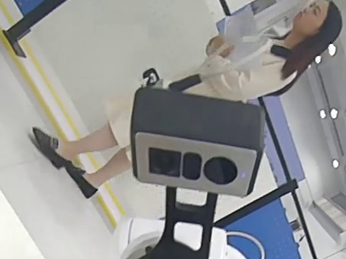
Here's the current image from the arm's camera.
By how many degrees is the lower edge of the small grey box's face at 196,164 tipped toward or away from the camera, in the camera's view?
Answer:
43 degrees away
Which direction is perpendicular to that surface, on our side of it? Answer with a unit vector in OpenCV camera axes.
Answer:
[-0.11, 0.64, -0.76]
